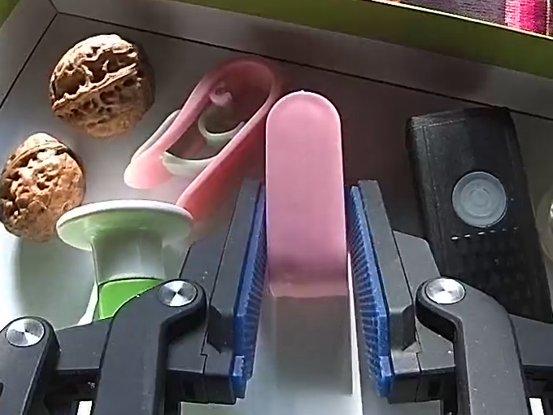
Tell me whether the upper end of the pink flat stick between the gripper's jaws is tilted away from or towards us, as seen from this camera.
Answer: away from us
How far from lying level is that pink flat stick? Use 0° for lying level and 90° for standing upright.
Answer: 10°
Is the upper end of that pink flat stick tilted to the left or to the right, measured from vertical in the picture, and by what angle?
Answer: 2° to the left
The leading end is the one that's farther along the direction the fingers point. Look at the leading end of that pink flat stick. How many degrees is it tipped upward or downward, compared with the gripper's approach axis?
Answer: 52° upward
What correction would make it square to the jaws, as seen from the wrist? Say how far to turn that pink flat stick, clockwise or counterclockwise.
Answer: turn it 2° clockwise
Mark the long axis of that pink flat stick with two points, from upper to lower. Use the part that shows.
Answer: (302, 92) and (308, 297)
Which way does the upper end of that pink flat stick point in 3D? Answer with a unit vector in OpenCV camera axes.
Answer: (-0.01, -0.99, 0.14)
